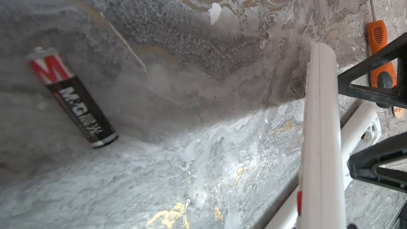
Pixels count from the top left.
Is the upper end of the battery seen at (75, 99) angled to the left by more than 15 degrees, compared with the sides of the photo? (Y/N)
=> Y
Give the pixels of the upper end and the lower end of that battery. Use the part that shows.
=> (41, 46) and (105, 145)
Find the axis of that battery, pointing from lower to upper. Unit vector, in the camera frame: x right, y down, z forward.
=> x=-0.36, y=-0.89, z=-0.29
